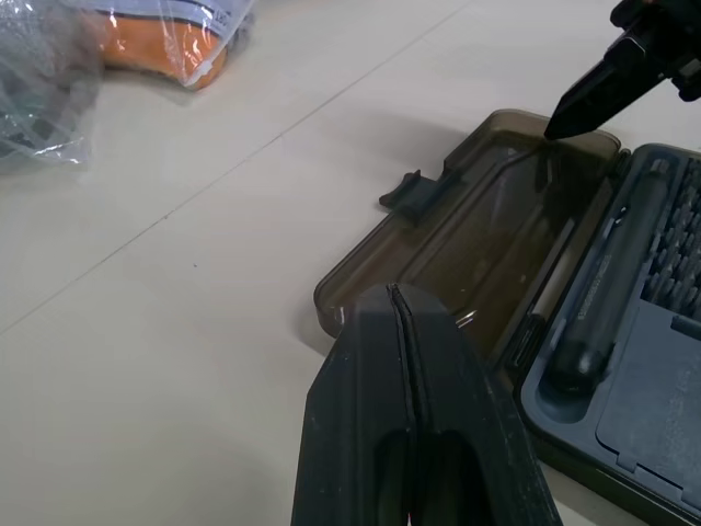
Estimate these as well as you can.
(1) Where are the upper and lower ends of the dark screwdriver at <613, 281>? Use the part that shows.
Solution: <664, 160> and <565, 393>
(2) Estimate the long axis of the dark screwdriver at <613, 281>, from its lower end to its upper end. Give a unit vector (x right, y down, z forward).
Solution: (0.59, -0.63, 0.51)
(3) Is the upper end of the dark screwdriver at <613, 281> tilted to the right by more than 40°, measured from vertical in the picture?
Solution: no
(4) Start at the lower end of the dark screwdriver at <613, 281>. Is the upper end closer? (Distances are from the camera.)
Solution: no
